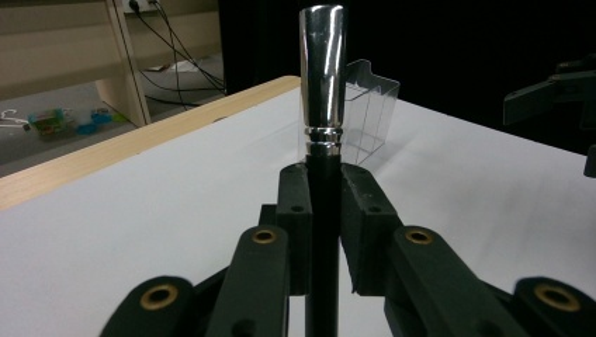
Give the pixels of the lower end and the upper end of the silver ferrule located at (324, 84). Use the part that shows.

(324, 155) and (324, 5)

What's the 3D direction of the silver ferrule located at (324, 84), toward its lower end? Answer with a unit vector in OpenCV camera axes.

[0.01, 0.99, 0.16]

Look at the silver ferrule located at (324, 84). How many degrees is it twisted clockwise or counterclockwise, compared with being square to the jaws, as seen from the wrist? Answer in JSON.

{"direction": "counterclockwise", "degrees": 1}

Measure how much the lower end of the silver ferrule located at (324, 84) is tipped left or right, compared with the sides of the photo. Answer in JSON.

{"direction": "none", "degrees": 0}

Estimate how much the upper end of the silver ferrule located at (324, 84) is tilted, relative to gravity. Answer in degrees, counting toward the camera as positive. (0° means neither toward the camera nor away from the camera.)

-27

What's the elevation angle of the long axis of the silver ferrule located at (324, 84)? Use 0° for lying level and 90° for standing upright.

63°

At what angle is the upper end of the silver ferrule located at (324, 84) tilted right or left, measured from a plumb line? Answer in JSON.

{"direction": "left", "degrees": 7}

